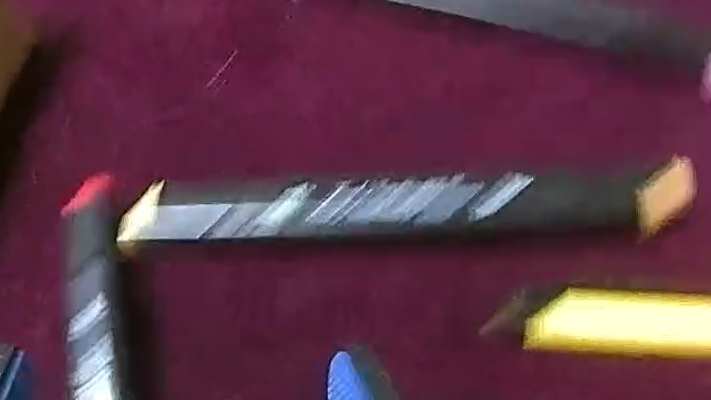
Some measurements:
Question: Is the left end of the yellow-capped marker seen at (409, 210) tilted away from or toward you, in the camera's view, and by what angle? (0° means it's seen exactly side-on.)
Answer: 8 deg away from me

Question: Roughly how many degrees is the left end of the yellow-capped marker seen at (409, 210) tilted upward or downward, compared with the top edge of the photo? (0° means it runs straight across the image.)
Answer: 2 deg downward

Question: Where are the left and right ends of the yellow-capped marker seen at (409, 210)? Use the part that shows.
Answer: (118, 218) and (696, 195)

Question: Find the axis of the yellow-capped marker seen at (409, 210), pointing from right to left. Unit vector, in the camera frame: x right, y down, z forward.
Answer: (-0.98, 0.04, 0.19)

